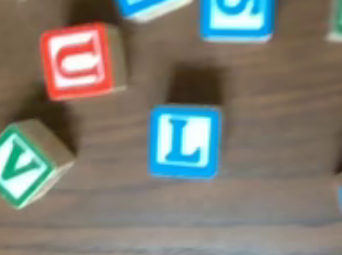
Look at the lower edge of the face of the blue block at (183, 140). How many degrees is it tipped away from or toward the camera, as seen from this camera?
7° away

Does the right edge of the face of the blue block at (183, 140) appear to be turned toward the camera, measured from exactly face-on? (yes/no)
yes

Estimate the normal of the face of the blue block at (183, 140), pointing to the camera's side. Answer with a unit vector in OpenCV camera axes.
x=-0.17, y=0.10, z=-0.98

